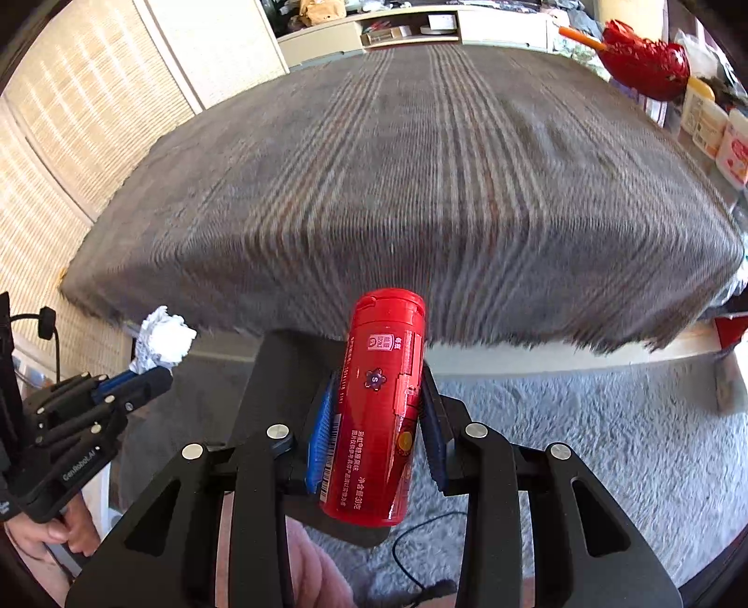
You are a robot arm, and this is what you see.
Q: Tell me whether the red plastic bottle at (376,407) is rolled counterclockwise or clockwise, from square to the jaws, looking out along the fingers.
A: Clockwise
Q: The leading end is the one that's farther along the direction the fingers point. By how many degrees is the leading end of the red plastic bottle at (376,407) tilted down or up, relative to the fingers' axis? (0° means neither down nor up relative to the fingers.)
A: Up by 48 degrees
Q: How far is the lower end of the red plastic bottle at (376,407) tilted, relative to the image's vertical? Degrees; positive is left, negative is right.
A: 7
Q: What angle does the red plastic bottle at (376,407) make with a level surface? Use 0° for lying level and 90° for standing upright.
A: 0 degrees
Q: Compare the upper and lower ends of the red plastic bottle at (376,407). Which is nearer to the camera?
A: Lower
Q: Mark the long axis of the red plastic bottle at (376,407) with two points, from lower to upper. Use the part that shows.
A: (360,525) and (390,287)
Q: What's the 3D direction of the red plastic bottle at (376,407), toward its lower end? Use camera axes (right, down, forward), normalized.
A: (-0.12, 0.88, -0.46)
